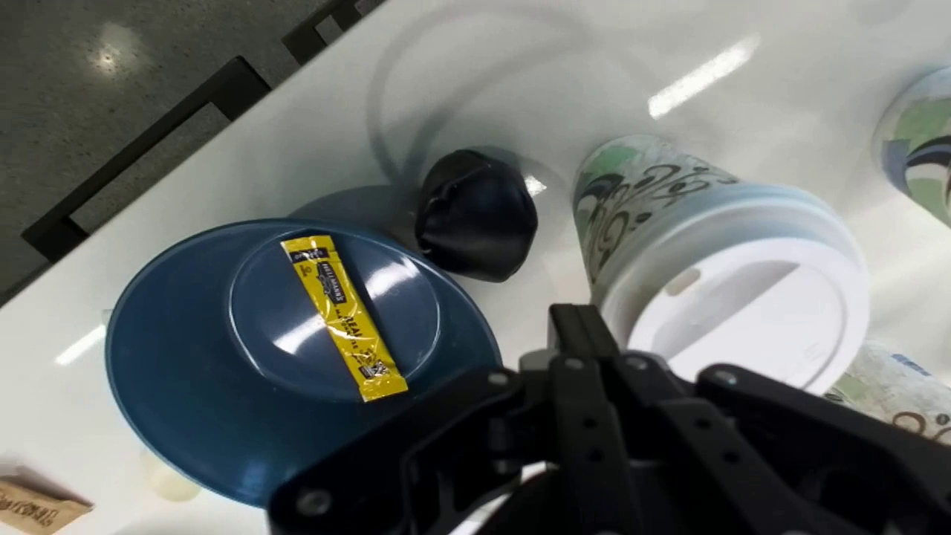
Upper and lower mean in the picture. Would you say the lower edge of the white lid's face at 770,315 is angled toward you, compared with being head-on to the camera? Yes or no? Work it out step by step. Normal (right, down, forward): (0.00, 0.50, -0.87)
Result: No
